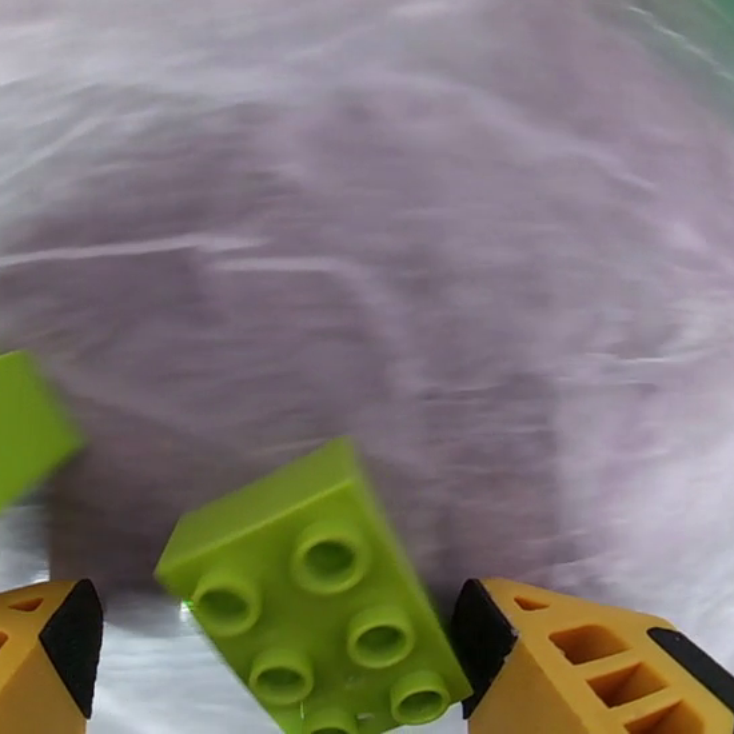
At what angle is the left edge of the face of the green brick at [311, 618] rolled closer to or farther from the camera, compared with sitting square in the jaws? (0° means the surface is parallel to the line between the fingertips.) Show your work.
Normal (right, down, forward): (0.13, 0.14, -0.98)
Line between the fingertips: (0.99, -0.01, 0.16)
Result: farther by 2 degrees
